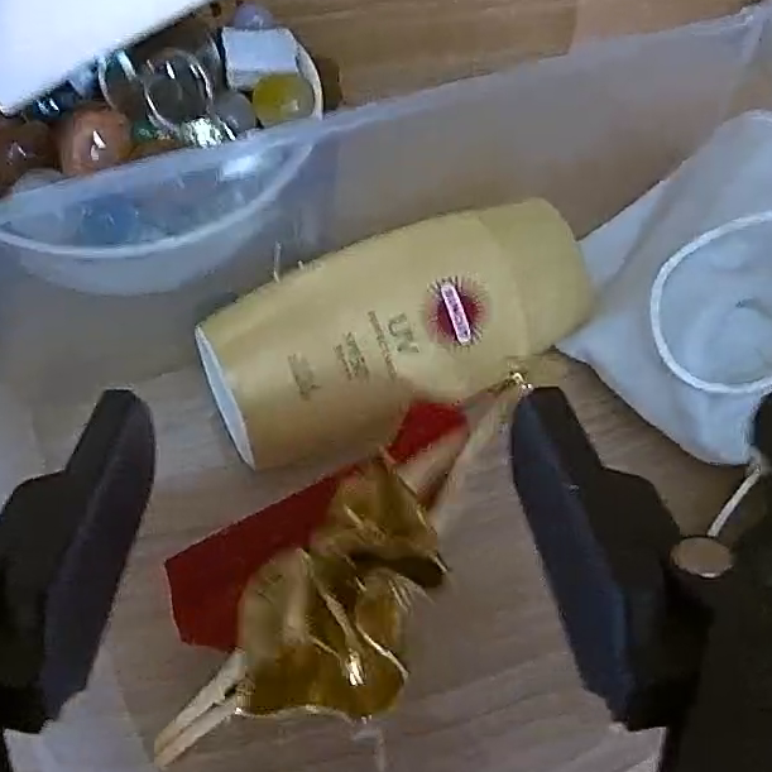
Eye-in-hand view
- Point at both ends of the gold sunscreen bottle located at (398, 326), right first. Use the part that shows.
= (578, 247) and (215, 400)
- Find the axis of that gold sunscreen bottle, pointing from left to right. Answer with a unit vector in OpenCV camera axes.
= x=0.87, y=-0.39, z=0.30
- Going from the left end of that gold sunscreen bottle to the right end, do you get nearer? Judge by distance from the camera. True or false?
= false
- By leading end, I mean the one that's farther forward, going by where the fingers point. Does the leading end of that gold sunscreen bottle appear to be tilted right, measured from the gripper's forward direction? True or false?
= true
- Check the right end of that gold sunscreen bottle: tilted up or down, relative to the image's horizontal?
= up
